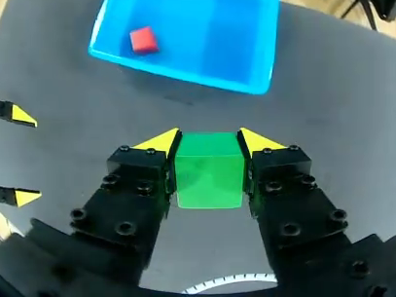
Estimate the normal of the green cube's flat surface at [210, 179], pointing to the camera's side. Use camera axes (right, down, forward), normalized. (-0.06, 0.41, -0.91)
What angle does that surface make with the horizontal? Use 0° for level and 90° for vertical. 13 degrees
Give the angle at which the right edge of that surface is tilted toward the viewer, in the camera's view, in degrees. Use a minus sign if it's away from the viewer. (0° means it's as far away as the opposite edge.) 0
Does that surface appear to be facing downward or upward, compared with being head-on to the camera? Down
